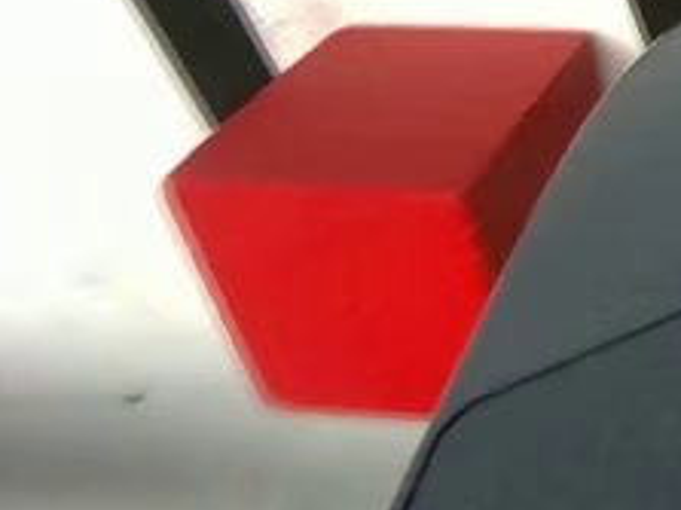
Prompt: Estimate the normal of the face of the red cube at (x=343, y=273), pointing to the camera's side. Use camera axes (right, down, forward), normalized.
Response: [-0.50, 0.61, -0.62]

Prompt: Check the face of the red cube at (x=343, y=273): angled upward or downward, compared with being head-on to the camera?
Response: downward

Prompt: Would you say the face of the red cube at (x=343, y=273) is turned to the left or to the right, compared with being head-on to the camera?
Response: to the left

